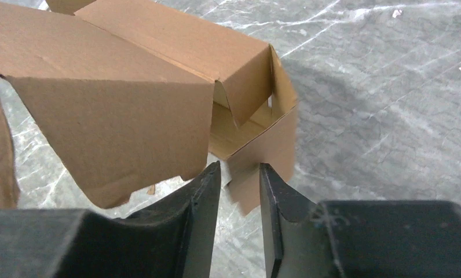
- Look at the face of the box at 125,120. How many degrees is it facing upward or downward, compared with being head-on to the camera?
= 14 deg down
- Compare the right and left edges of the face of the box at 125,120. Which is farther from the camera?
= right
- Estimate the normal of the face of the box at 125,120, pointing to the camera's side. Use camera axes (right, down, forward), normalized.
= (0.66, 0.28, -0.70)
